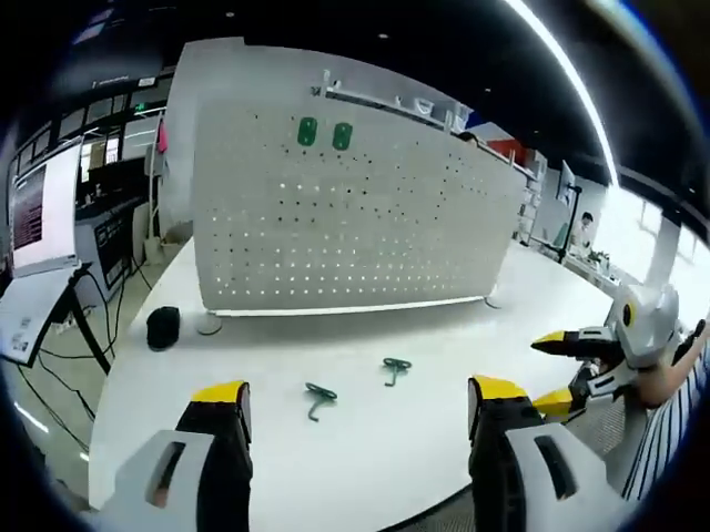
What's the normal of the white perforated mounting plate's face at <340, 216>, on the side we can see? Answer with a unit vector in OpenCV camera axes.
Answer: x=0.31, y=0.43, z=-0.85
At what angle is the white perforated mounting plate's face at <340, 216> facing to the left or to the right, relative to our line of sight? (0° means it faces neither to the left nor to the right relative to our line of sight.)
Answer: To the right by 15°
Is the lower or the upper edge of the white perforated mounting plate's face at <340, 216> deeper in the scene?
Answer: The lower edge
